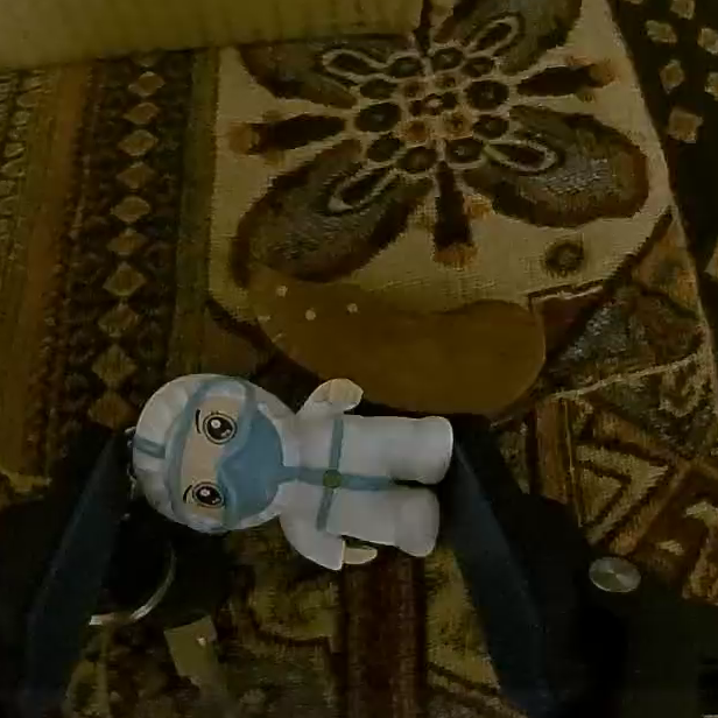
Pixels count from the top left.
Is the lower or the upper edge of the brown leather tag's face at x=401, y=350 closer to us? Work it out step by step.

Normal (right, down, forward): [-0.02, -0.36, -0.93]
Result: Lower

